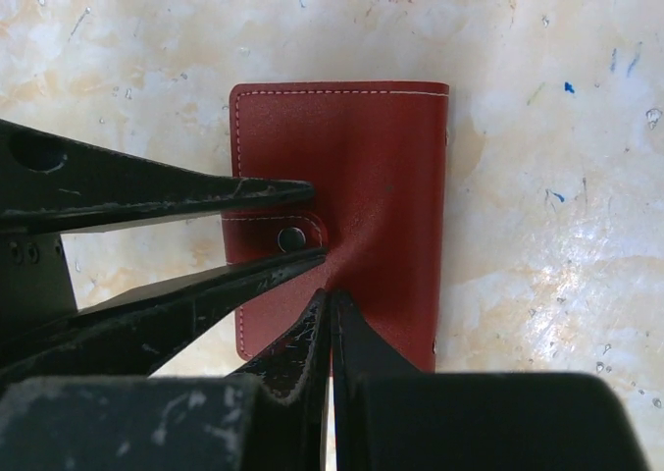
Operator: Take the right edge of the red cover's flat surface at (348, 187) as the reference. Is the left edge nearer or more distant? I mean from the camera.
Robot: more distant
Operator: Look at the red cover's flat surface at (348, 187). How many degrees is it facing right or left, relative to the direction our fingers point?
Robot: left by 19 deg
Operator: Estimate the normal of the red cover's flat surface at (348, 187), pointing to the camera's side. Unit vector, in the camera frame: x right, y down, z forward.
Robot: (-0.28, 0.18, -0.94)
